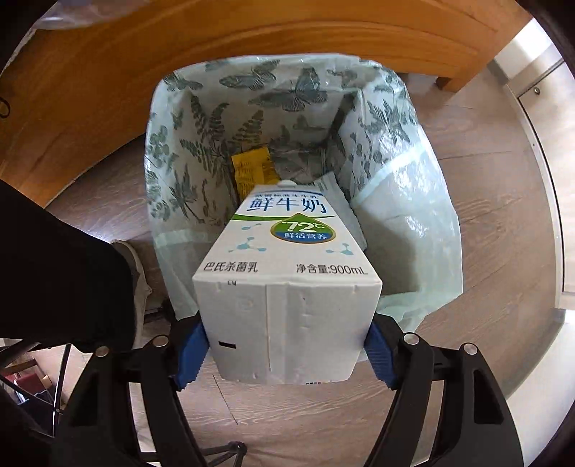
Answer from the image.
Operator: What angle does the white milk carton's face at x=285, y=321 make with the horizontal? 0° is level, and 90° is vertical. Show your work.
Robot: Normal (right, down, forward): [0.00, 0.31, -0.95]
Up: [0.00, -0.09, -1.00]
Result: 23 deg
